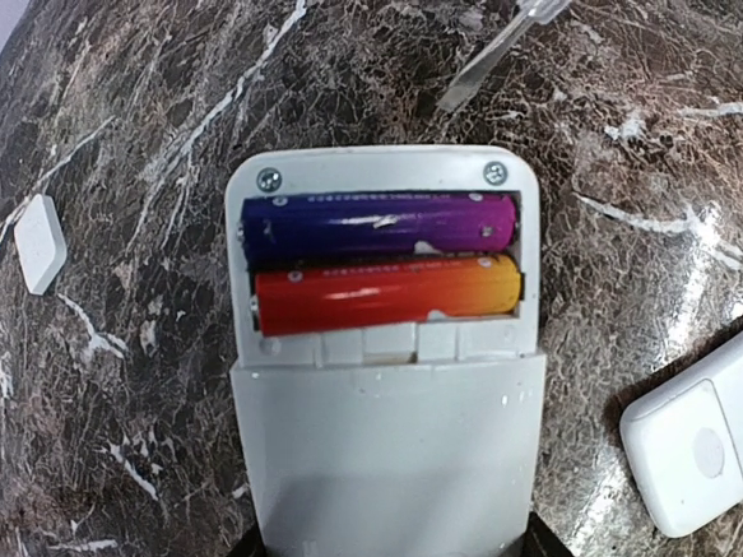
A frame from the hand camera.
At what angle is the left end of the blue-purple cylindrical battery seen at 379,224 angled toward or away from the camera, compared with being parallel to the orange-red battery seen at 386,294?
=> Away from the camera by 1 deg.
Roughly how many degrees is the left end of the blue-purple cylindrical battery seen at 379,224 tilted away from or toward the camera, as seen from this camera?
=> Toward the camera by 5 deg.
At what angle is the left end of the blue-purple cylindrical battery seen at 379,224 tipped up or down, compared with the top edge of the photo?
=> Down by 2 deg.
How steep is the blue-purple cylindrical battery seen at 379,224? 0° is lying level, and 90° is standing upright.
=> 18 deg.
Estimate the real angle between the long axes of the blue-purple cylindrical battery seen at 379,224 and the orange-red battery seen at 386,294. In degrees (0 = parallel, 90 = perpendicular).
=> 3 deg.
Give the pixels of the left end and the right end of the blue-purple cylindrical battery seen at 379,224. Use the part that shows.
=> 242,231 and 516,223
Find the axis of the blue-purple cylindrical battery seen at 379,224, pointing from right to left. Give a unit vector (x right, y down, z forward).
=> [-1.00, 0.04, -0.06]
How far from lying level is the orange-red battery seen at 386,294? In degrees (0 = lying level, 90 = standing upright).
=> 19 deg.
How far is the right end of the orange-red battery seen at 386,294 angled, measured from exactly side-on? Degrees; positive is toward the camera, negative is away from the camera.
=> -7
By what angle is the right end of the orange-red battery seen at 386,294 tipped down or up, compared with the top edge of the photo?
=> Up by 6 deg.
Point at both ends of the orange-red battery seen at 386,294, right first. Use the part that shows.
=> 521,281 and 252,308
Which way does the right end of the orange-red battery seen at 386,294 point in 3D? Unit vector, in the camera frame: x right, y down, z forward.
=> [0.99, -0.10, 0.07]
